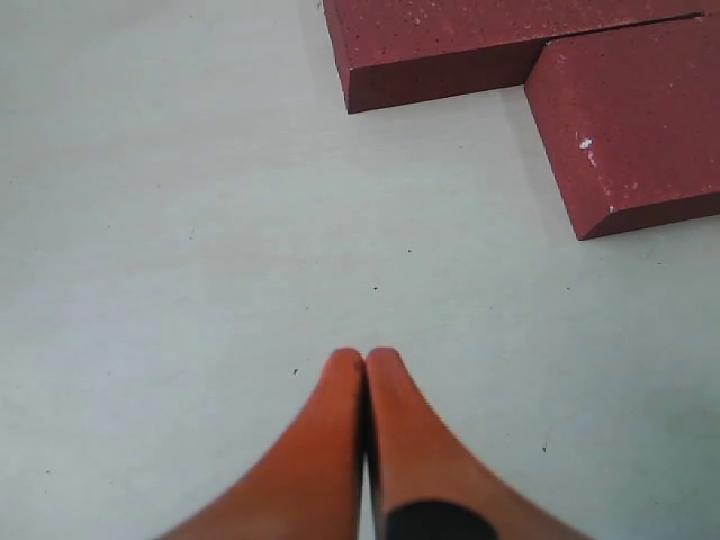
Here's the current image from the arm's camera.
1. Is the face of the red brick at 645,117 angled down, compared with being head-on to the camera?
No.
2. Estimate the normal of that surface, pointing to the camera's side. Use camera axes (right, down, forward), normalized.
(0.02, -0.27, -0.96)
